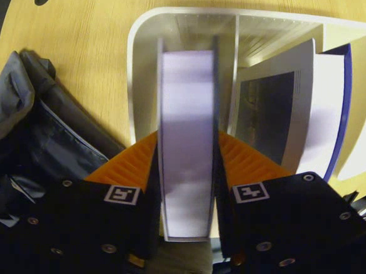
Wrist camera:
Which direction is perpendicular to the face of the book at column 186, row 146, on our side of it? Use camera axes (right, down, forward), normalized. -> x=0.01, y=0.19, z=-0.98
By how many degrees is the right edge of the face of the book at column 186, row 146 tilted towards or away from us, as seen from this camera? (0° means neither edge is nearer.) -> Away from us by 2°.
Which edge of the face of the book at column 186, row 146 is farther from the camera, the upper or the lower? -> The lower edge.
